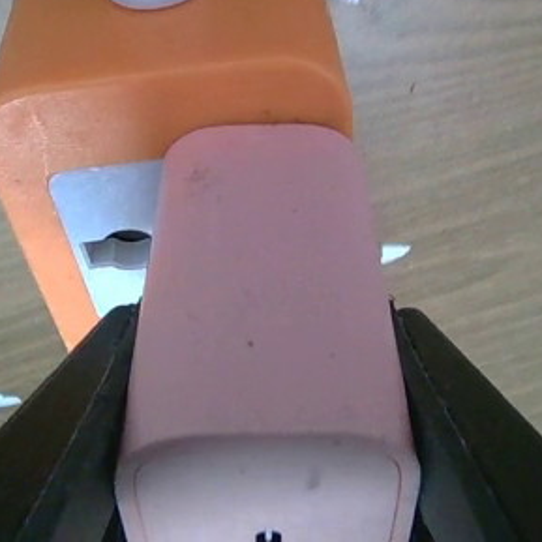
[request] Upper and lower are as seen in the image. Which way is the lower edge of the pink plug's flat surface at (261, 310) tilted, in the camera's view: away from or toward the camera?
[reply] toward the camera
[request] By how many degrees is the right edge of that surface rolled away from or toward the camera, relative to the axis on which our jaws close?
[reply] toward the camera by 1 deg
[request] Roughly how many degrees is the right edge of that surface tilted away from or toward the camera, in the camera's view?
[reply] toward the camera by 2 deg
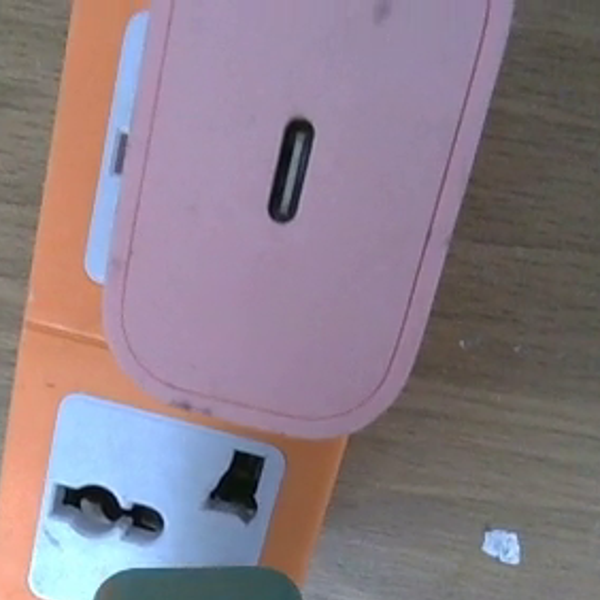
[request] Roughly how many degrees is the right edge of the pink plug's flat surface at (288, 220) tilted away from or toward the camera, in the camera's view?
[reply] toward the camera by 5 deg
